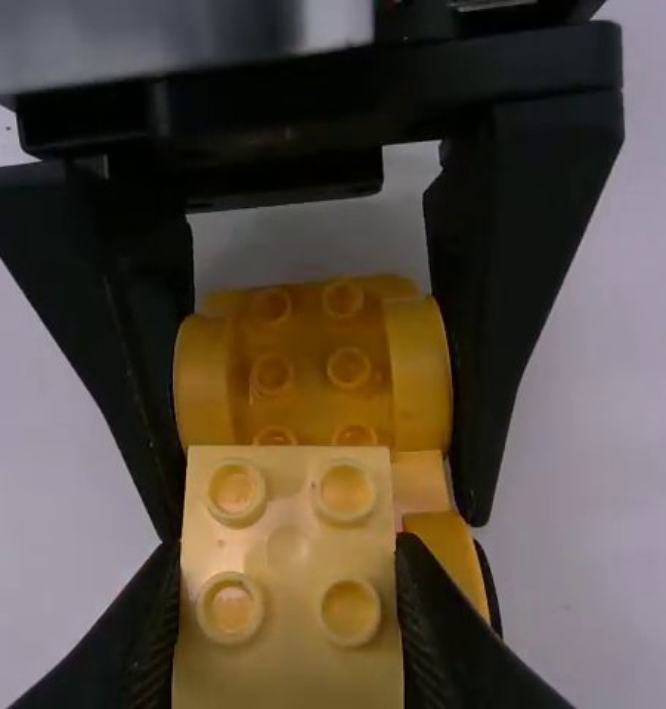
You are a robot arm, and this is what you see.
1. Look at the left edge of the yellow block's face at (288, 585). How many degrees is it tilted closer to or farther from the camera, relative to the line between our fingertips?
1° farther
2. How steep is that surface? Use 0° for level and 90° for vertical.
4°
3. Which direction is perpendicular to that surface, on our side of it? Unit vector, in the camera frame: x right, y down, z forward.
(0.05, -0.45, -0.89)
